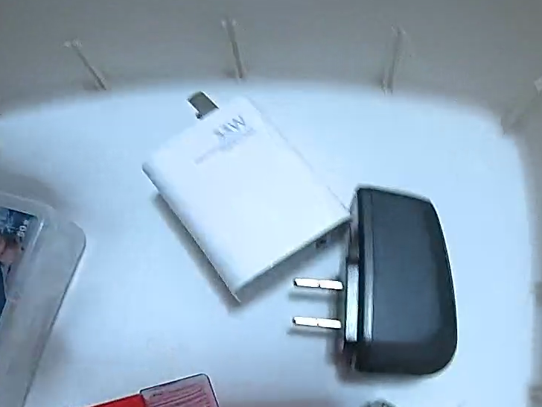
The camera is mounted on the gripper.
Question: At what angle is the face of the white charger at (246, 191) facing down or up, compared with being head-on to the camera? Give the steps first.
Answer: Normal (right, down, forward): x=-0.08, y=-0.35, z=-0.93
Result: 22 degrees up

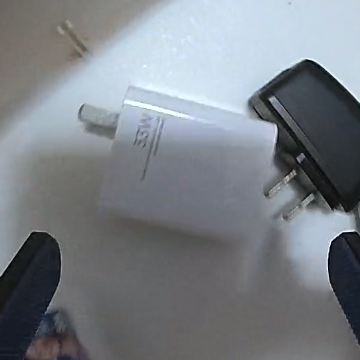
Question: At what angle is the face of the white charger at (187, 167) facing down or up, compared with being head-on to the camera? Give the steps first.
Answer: Normal (right, down, forward): x=0.04, y=0.15, z=-0.99
Result: 7 degrees down

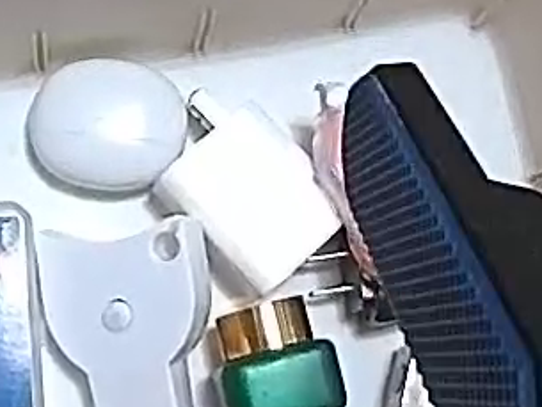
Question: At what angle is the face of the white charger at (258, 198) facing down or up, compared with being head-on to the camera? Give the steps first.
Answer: Normal (right, down, forward): x=0.14, y=-0.16, z=-0.98
Result: 9 degrees up

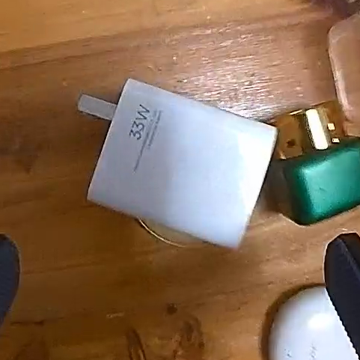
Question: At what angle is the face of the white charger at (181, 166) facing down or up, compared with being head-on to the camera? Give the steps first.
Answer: Normal (right, down, forward): x=0.03, y=0.05, z=-1.00
Result: 1 degree down

